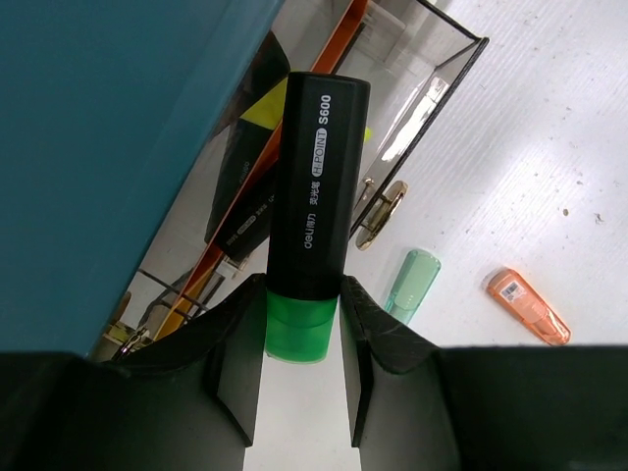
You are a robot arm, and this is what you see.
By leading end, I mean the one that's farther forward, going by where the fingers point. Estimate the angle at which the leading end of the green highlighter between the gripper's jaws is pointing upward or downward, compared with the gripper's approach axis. Up by 62°.
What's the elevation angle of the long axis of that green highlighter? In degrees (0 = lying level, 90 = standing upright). 8°.
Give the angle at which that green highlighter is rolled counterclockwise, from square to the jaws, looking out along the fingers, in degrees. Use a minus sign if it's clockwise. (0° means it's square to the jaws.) -10
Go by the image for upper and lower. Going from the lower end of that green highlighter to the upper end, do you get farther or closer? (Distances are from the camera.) Closer.
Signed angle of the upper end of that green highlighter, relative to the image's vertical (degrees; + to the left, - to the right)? -8
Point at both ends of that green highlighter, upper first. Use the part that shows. <334, 75> and <292, 362>
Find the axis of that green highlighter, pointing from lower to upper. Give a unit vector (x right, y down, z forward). (0.14, -0.92, -0.37)
